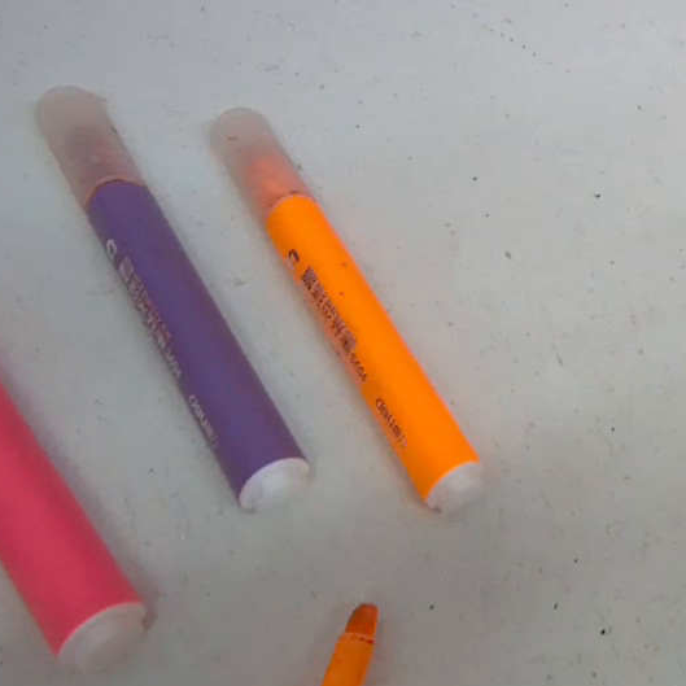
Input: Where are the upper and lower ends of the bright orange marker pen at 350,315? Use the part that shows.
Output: 227,111 and 464,504
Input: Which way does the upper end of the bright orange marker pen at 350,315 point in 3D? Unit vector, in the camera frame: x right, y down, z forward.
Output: x=-0.43, y=-0.75, z=0.50
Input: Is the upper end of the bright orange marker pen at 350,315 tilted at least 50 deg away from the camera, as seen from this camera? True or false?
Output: False
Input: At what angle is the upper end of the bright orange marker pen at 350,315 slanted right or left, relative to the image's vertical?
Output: 31 deg left
